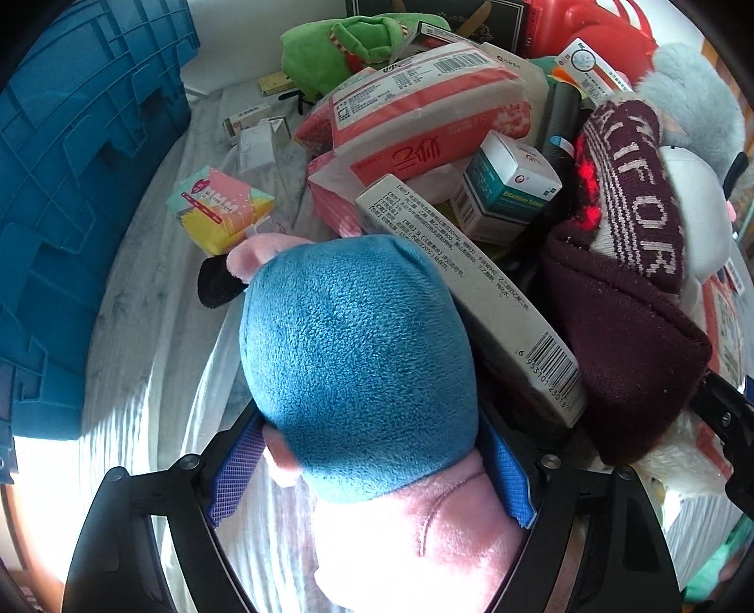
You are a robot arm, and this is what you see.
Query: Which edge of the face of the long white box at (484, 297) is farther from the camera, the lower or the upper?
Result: The upper edge.
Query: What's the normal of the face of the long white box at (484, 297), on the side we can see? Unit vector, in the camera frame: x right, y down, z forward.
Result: (-0.08, -0.22, -0.97)
